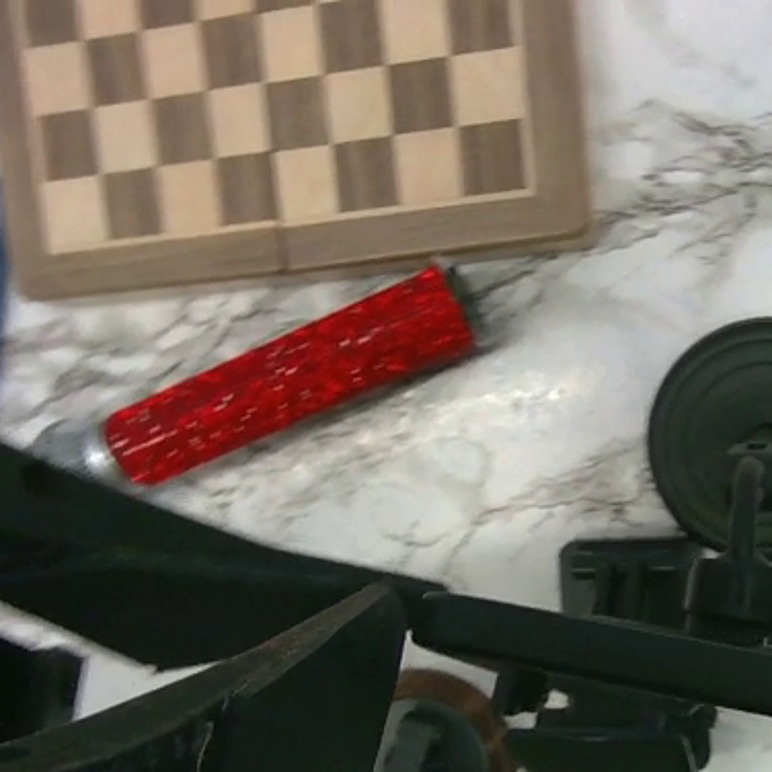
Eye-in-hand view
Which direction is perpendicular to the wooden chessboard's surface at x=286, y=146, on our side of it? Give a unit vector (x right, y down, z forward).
(-0.43, -0.04, -0.90)

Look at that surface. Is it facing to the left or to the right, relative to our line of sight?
left

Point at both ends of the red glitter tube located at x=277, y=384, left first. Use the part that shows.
x=56, y=481 and x=466, y=302

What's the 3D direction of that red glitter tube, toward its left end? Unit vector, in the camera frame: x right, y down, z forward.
(-0.85, 0.39, 0.35)

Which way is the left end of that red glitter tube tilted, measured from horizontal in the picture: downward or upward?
down

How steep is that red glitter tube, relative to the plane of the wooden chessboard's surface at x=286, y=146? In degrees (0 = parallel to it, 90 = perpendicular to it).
2 degrees

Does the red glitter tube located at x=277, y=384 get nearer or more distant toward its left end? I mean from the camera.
more distant

